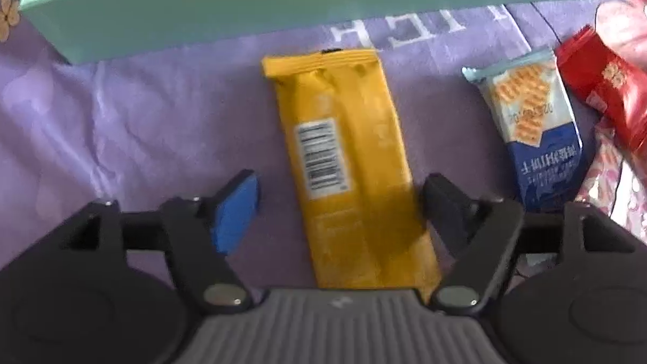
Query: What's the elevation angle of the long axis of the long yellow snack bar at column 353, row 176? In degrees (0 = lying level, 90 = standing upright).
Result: 2°
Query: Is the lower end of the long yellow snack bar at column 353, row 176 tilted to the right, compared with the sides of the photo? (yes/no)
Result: yes
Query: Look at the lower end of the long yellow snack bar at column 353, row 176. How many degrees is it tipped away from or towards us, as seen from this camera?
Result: 9° towards
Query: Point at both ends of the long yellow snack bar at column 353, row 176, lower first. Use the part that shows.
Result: column 387, row 309 and column 320, row 41
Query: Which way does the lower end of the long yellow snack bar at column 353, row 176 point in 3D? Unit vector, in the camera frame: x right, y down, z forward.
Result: [0.22, 0.96, -0.14]
